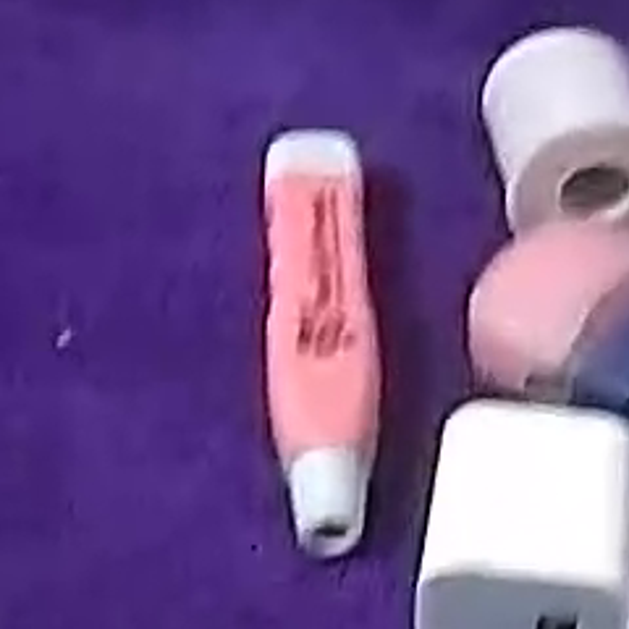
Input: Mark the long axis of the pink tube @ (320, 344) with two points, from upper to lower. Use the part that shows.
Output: (310, 131) and (328, 557)
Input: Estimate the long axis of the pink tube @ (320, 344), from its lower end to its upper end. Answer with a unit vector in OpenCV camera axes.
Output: (-0.02, -0.67, 0.74)
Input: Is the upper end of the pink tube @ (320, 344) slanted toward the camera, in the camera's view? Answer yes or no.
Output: no
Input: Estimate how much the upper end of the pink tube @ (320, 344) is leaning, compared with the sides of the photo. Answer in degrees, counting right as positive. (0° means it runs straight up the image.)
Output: -2
